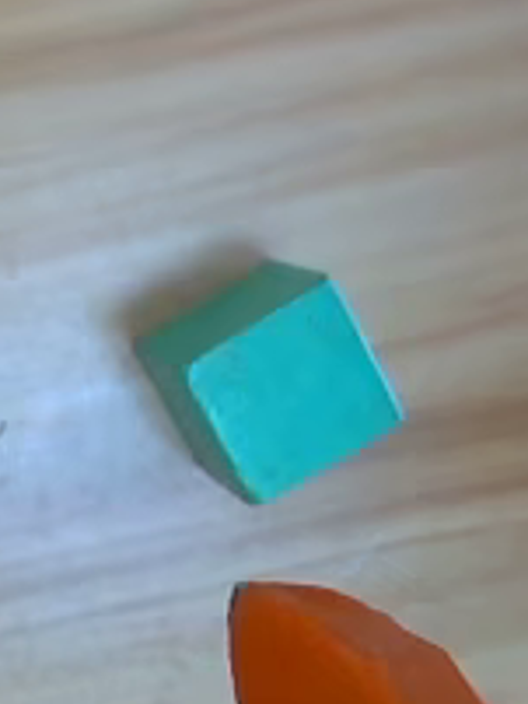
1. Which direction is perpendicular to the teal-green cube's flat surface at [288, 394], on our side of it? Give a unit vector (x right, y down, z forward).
[0.31, 0.13, -0.94]
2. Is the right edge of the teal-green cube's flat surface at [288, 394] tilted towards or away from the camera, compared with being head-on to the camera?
Away.
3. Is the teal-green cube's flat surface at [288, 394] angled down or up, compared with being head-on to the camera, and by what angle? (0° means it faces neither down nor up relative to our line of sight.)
10° down.
